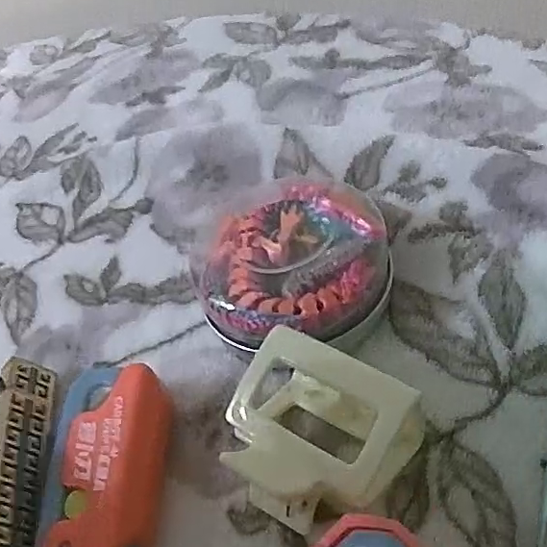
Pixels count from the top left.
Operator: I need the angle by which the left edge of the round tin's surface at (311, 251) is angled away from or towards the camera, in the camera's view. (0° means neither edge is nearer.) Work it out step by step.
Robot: Normal (right, down, forward): [-0.29, -0.46, -0.84]
Result: 16 degrees away
